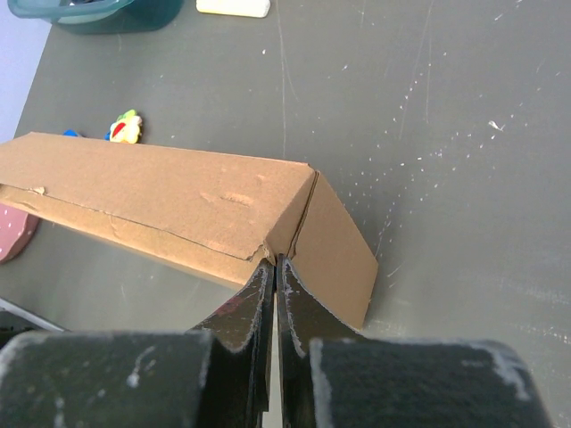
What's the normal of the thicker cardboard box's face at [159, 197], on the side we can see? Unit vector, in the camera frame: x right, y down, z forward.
[-0.18, -0.75, -0.64]

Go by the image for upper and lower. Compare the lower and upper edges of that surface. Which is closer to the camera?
The lower edge

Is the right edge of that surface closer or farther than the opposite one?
Closer

